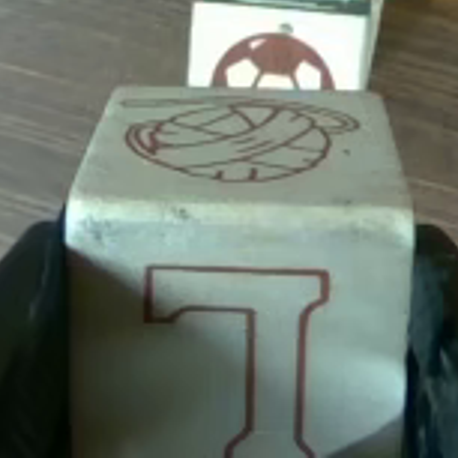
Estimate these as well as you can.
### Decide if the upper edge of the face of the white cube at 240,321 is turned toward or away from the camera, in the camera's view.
Toward the camera.

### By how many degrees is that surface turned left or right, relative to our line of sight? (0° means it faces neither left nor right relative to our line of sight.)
0°.

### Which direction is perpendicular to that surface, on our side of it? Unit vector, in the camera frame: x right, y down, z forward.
(-0.01, 0.41, -0.91)

